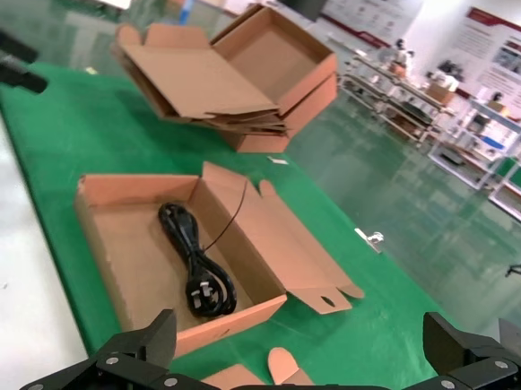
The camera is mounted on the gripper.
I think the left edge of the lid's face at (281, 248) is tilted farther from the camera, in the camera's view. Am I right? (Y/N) N
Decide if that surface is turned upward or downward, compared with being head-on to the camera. up
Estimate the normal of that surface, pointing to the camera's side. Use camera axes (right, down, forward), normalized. x=0.63, y=-0.73, z=-0.26
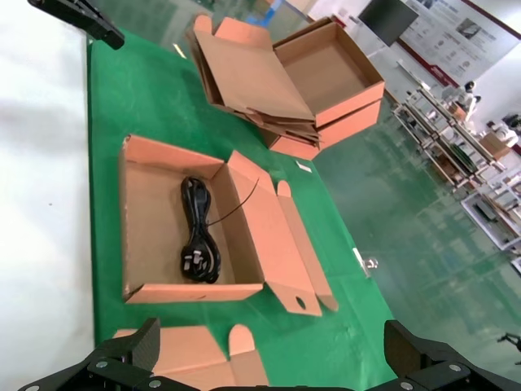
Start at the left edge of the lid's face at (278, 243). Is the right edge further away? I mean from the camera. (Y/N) Y
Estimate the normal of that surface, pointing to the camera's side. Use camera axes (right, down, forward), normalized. x=0.78, y=-0.52, z=-0.33
